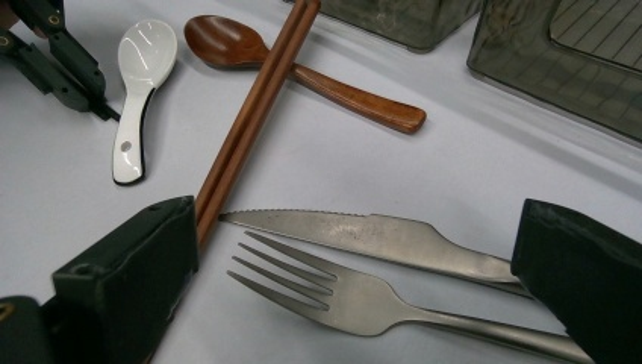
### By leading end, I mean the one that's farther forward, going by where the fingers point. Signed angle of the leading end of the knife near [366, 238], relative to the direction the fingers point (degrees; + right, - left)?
-71

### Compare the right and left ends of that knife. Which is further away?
the left end

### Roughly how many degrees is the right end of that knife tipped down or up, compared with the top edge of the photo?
12 degrees down

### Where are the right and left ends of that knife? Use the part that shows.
[533, 272] and [222, 208]

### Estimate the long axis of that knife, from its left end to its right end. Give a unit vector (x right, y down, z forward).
(0.95, 0.15, -0.28)

